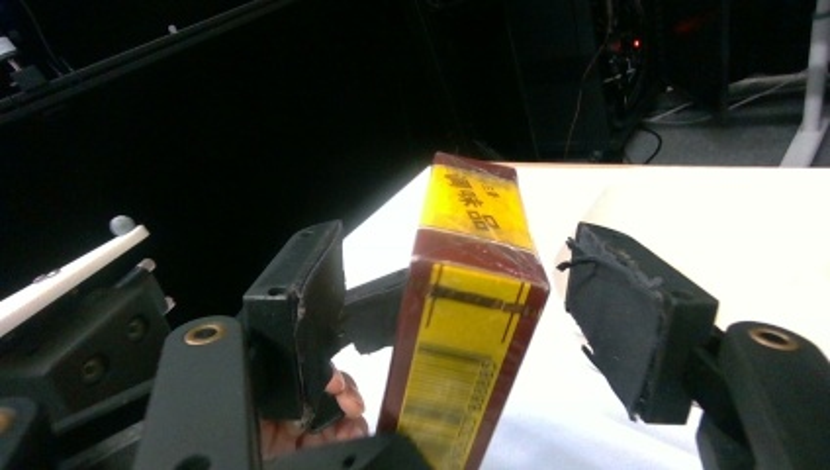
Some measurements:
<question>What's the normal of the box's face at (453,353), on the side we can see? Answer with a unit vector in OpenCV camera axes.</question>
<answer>x=0.06, y=0.47, z=-0.88</answer>
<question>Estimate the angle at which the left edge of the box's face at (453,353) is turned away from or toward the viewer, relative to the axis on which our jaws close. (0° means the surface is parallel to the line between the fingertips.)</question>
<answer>3 degrees toward the viewer</answer>
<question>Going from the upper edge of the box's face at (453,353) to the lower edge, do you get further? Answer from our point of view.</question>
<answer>yep</answer>
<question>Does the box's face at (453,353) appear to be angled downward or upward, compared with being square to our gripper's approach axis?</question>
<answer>downward</answer>
